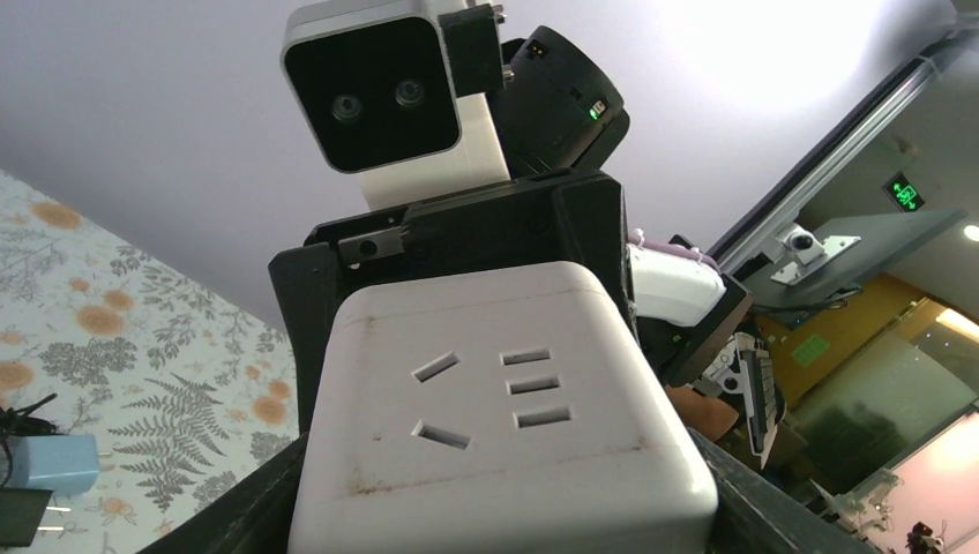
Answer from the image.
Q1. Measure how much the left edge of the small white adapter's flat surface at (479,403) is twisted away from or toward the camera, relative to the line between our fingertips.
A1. away from the camera by 3 degrees

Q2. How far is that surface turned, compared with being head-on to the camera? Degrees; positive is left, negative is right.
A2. 8

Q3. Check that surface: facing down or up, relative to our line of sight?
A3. up

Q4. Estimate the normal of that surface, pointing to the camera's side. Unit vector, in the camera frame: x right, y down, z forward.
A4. [-0.08, -0.83, -0.55]

